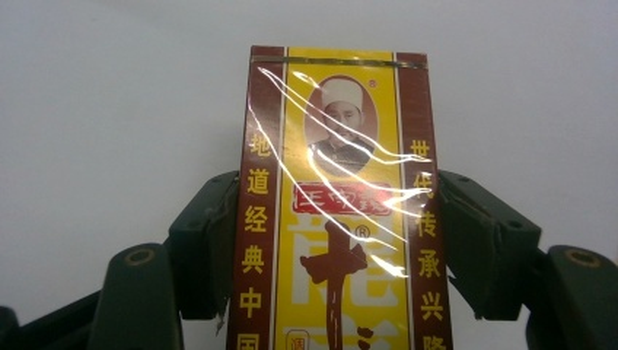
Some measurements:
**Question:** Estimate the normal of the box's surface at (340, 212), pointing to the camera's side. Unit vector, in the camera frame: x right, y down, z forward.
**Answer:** [0.03, -0.26, -0.97]

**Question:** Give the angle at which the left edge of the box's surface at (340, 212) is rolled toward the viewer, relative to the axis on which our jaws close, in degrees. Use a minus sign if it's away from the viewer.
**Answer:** 1

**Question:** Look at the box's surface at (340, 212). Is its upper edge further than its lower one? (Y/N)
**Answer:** Y

